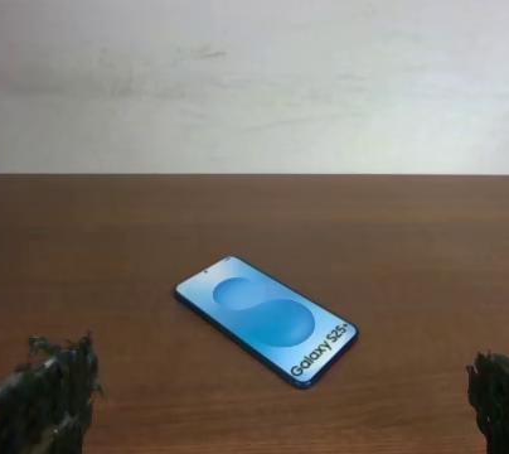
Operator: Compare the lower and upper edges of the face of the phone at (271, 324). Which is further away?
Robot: The upper edge.
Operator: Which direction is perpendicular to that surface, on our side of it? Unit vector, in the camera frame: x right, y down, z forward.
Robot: (-0.04, -0.85, -0.52)
